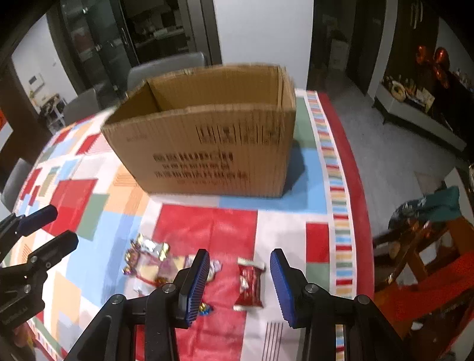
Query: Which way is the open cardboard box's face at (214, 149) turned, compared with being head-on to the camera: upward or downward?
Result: downward
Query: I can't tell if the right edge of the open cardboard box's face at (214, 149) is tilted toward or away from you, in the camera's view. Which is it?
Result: toward me
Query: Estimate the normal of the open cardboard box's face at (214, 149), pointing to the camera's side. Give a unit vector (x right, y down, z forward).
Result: x=-0.12, y=0.80, z=-0.59
